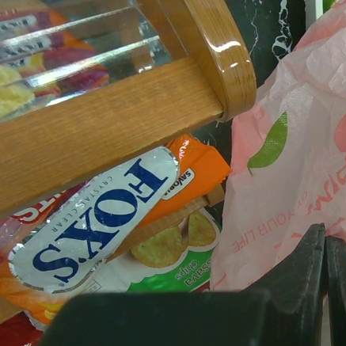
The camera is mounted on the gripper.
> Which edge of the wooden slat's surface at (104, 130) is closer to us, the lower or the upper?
the lower edge
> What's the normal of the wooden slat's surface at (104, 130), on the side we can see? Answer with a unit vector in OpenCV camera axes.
[0.03, -0.11, -0.99]
